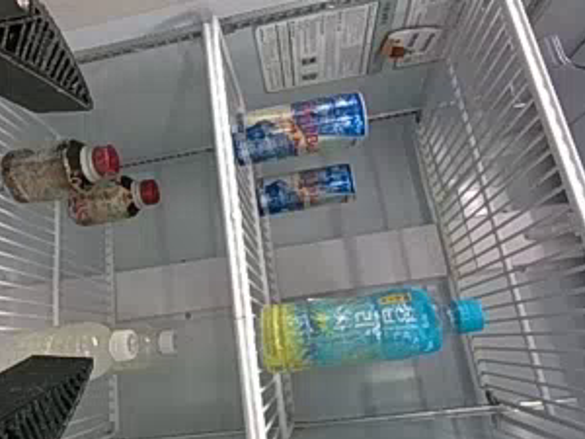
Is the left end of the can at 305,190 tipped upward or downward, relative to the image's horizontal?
downward

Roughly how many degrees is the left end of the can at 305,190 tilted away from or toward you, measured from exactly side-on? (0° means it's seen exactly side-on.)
toward me by 2 degrees

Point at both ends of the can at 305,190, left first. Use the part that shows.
257,199 and 353,180

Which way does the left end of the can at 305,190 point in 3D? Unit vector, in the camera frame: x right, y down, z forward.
[-0.98, 0.19, 0.00]

